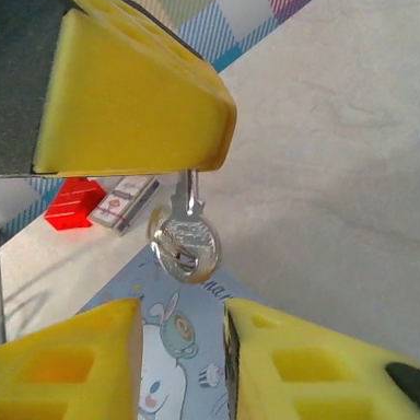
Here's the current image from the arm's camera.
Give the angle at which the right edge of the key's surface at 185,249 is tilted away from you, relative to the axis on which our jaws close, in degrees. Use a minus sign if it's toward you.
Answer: -26
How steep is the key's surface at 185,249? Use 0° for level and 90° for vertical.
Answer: 56°
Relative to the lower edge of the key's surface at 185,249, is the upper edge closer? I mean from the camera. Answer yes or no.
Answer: Yes
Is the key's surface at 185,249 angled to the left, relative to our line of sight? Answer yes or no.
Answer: Yes
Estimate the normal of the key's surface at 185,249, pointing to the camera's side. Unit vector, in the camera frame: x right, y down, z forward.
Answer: [-0.37, 0.28, -0.89]
